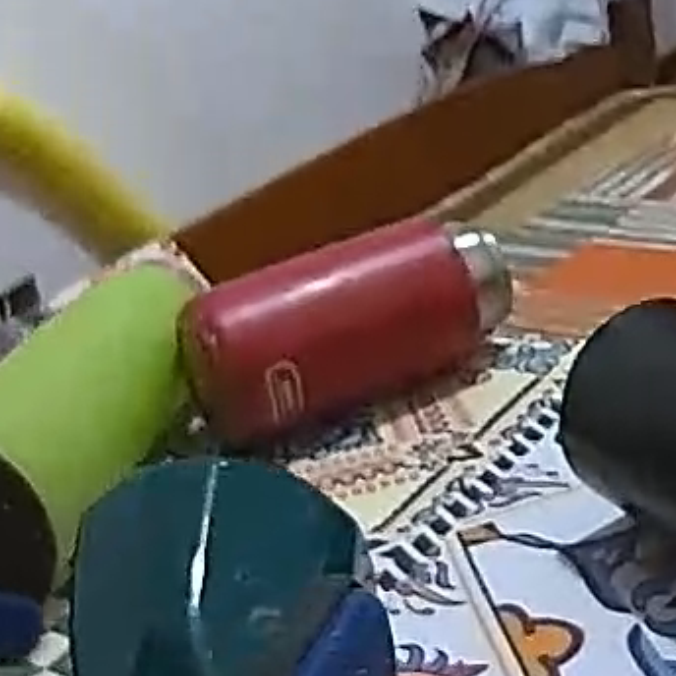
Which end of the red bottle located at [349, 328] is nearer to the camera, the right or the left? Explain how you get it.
Ends: right [506, 265]; left [194, 392]
Axis, left to right (right, down, forward): x=0.88, y=-0.35, z=0.31
Result: left
